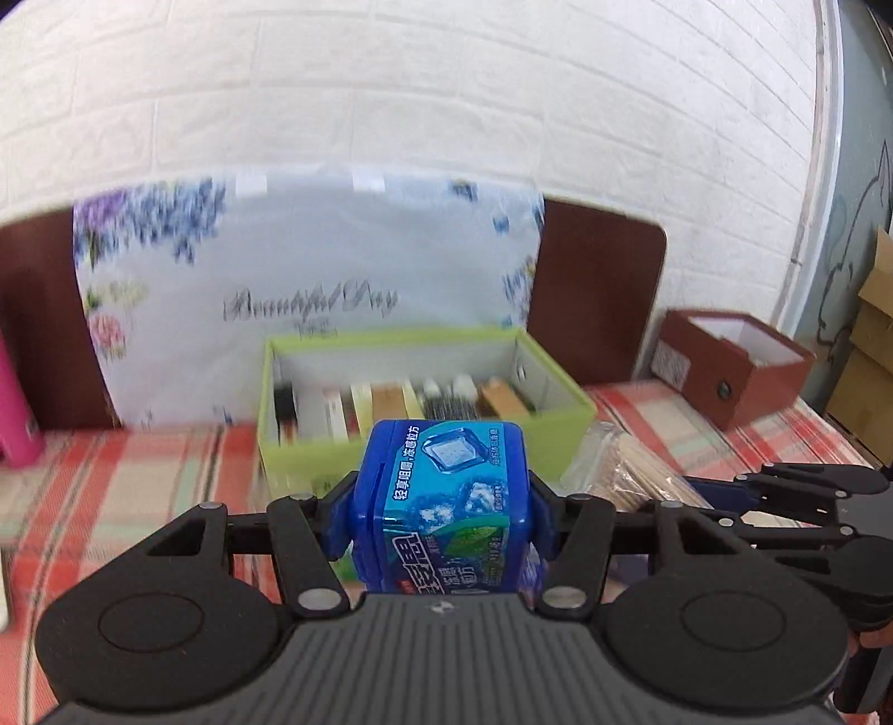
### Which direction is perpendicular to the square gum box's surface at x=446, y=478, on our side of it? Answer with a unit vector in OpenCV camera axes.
[-0.07, -0.87, -0.49]

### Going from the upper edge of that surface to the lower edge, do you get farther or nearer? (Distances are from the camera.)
Nearer.

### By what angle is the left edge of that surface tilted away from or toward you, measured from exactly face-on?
Away by 6 deg.

